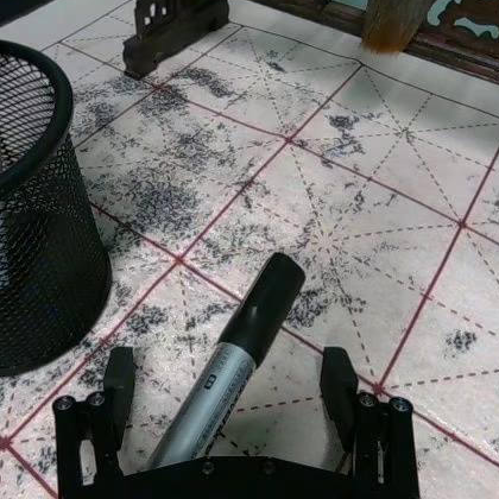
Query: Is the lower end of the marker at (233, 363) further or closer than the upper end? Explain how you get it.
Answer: Ends: lower (165, 478); upper (293, 260)
Axis, upper to lower (right, down, forward): x=-0.47, y=0.72, z=-0.51
Result: Closer.
